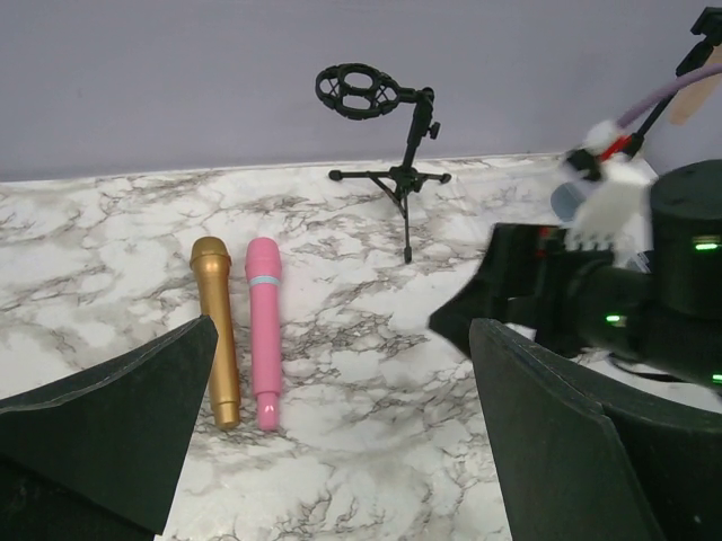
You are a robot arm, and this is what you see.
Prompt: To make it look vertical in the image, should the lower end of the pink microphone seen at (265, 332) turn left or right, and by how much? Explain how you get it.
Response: Ends: lower (269, 430); upper (261, 238)
Result: Turn it left by 2 degrees

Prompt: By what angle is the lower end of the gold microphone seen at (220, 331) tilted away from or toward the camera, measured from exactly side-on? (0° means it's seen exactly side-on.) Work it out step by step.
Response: Ends: lower (231, 428); upper (210, 236)
Axis, upper to lower (right, down, forward): [0.25, 0.84, -0.48]
Result: Toward the camera by 25 degrees

